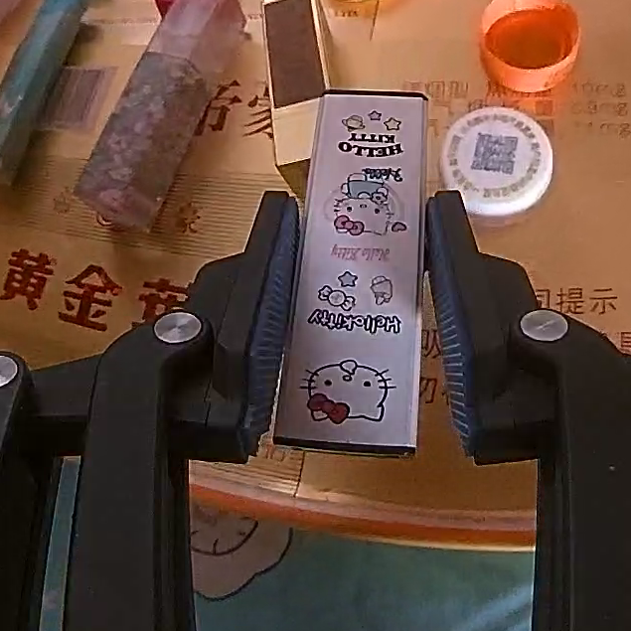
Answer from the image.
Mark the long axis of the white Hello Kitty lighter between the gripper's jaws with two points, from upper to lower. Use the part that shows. (372,90) and (348,452)
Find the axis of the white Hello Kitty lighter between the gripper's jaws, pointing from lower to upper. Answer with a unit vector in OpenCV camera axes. (0.09, -0.97, 0.24)
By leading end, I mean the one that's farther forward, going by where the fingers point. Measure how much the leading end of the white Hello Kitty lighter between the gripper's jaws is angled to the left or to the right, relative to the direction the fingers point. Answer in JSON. {"direction": "right", "degrees": 4}
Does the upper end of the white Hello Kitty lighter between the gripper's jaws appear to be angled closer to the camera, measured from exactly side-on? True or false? false
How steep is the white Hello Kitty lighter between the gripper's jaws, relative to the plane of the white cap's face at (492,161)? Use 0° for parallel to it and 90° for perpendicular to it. 5 degrees
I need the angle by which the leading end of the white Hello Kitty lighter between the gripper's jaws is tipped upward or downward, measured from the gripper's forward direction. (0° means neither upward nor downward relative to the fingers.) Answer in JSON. {"direction": "up", "degrees": 36}
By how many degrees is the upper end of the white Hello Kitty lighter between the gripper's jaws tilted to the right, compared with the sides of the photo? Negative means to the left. 4
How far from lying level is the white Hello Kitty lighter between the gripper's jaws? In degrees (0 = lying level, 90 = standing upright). 2 degrees
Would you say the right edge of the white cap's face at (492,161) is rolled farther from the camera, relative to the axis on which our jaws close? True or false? false
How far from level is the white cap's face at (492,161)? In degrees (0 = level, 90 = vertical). 7 degrees
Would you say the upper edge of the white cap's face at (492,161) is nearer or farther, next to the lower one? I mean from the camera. farther
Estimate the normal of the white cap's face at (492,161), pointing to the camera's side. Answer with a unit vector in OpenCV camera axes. (-0.27, -0.18, -0.95)
